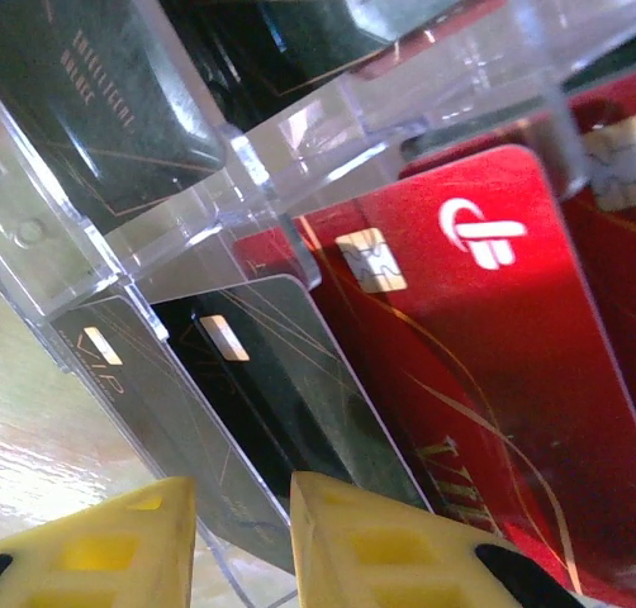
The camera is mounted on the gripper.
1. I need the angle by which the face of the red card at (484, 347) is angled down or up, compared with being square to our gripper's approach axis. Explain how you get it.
Normal (right, down, forward): x=-0.51, y=0.54, z=-0.67
Fingers: x=-0.15, y=-0.42, z=0.90
Result: Down by 18°
